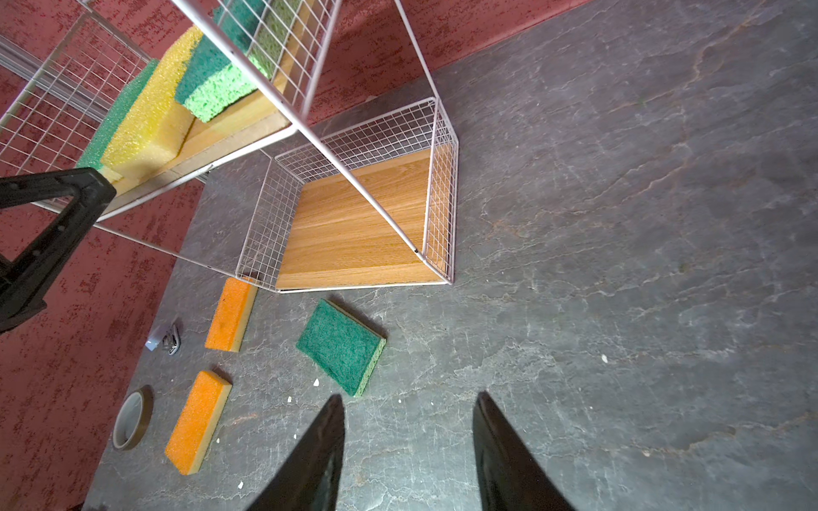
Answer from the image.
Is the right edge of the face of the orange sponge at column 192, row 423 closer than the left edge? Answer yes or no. Yes
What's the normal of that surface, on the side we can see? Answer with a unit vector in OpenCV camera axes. [-0.40, -0.36, -0.84]
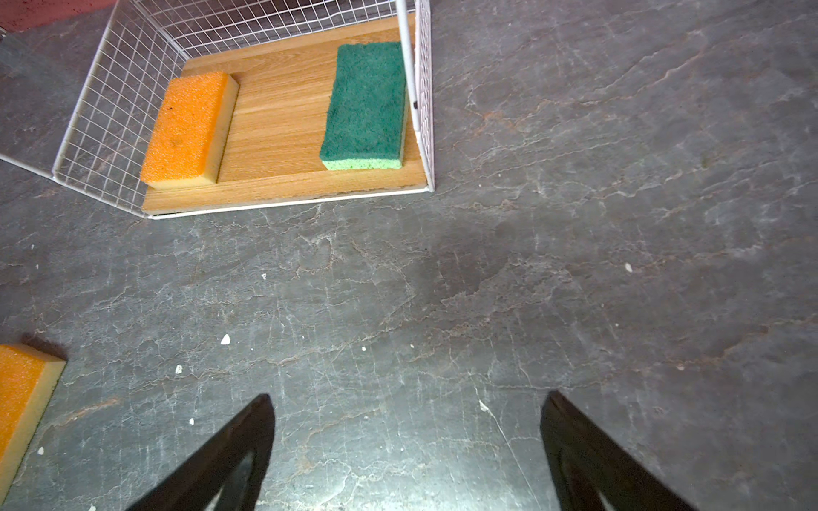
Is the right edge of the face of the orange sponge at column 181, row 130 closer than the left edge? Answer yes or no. Yes
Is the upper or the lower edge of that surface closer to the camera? Lower
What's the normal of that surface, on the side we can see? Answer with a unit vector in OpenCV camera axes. [-0.17, -0.29, -0.94]
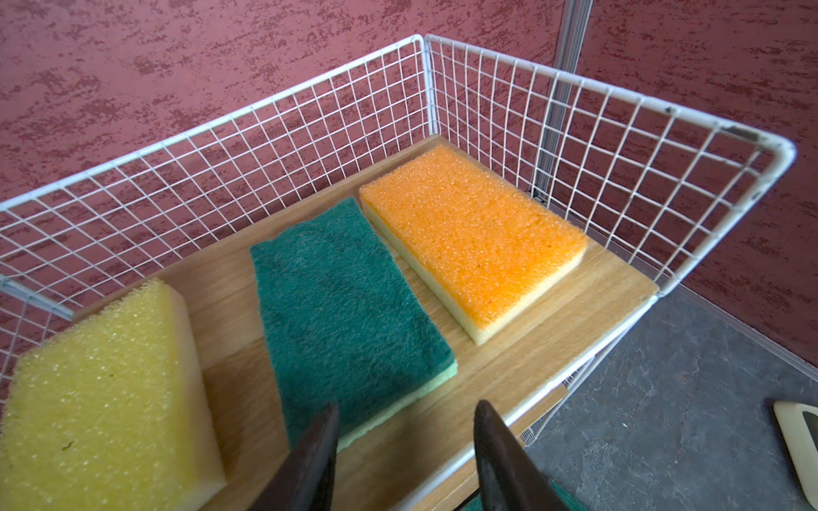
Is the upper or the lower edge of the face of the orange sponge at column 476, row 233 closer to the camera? Lower
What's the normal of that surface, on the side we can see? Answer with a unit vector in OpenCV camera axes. [-0.13, -0.63, -0.76]
